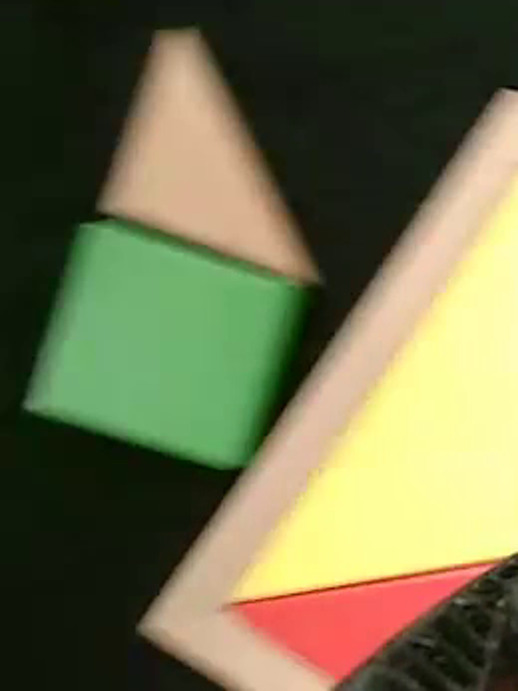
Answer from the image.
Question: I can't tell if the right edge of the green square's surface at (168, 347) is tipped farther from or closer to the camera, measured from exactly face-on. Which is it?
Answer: closer to the camera

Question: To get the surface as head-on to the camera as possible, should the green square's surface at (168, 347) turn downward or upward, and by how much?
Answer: turn it 6 degrees downward

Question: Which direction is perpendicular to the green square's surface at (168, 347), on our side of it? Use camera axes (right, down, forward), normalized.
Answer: (-0.25, -0.11, -0.96)

